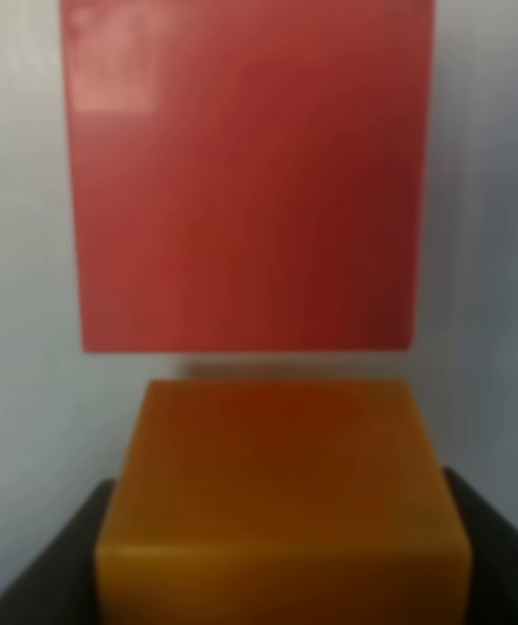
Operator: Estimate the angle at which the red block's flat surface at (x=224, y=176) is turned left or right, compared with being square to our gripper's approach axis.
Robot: 1 degree left
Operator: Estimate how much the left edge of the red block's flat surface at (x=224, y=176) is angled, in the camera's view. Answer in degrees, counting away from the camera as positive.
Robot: 0
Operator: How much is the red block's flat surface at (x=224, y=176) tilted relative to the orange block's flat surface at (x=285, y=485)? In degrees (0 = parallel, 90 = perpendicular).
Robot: 79 degrees
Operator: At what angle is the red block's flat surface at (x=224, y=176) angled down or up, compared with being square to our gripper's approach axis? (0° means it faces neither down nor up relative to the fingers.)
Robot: 6 degrees up
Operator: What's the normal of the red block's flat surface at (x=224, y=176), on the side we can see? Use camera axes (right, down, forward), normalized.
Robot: x=0.04, y=0.28, z=-0.96
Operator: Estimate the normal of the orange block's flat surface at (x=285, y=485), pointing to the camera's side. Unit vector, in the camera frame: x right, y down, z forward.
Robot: x=0.01, y=-0.89, z=-0.45
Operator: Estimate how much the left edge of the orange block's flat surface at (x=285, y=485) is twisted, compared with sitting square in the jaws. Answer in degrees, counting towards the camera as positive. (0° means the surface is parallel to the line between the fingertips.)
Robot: -1
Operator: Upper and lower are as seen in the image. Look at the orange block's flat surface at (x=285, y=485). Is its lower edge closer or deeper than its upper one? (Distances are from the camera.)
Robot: closer
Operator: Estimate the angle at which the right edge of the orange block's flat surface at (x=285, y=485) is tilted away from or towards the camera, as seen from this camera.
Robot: 3 degrees away
